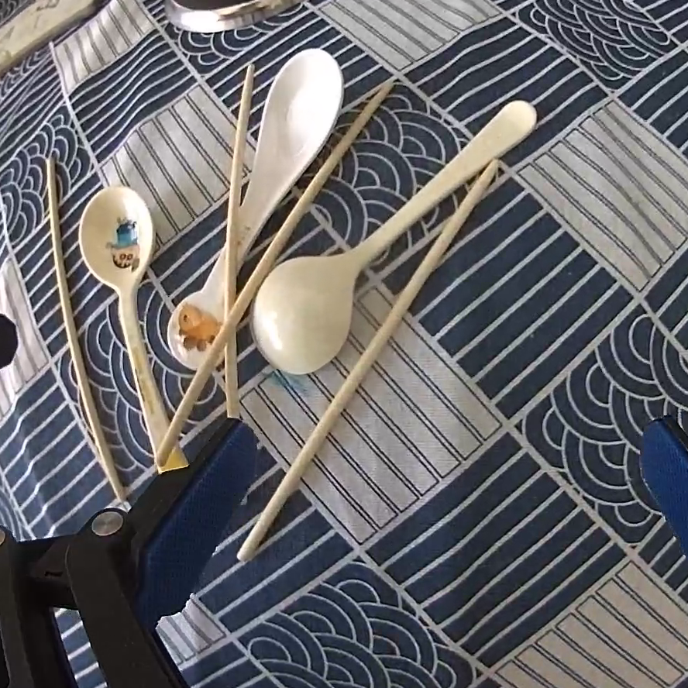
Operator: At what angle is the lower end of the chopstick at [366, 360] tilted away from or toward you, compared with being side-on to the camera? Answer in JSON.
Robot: {"direction": "toward", "degrees": 1}
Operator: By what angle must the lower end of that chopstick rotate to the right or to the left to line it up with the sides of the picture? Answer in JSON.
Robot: {"turn": "right", "degrees": 33}
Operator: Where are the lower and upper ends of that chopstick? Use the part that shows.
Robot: [241, 560] and [496, 160]
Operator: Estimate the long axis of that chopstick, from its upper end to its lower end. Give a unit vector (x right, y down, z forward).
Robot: [-0.55, 0.84, -0.02]
